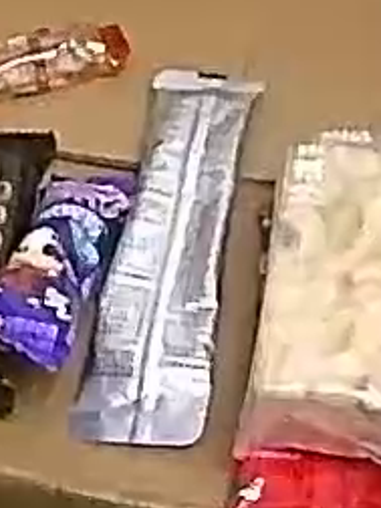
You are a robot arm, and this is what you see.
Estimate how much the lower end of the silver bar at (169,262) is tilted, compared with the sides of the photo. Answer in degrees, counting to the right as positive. -12
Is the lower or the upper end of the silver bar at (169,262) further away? Upper
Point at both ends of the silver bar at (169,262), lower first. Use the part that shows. (130,451) and (208,72)
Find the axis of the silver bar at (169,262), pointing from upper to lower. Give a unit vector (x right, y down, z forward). x=-0.14, y=0.75, z=-0.65
